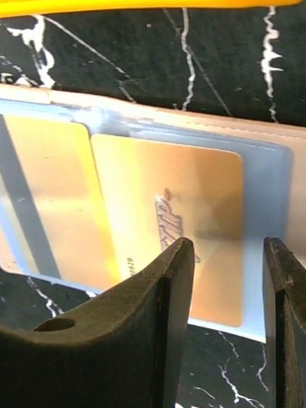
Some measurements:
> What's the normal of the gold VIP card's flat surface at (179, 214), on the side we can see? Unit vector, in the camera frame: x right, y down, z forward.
[-0.47, 0.51, -0.72]
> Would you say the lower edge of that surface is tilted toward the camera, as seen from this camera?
Nope
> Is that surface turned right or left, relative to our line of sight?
Left
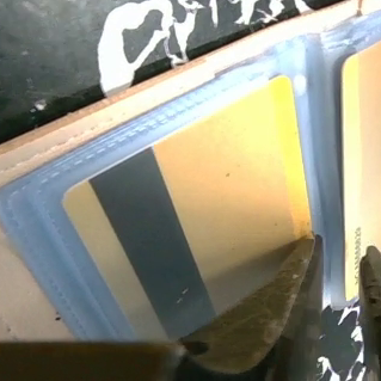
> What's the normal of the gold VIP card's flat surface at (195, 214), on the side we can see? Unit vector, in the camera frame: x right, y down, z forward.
[0.53, 0.38, -0.76]
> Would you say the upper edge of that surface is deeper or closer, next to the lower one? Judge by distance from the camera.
Closer
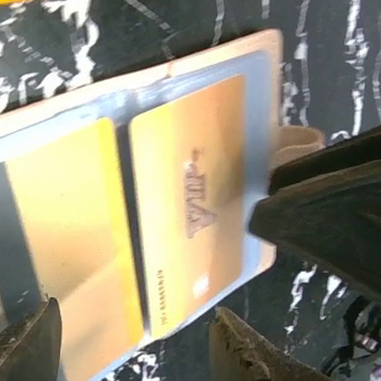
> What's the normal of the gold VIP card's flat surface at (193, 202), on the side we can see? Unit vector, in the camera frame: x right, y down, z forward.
[0.71, 0.26, -0.65]
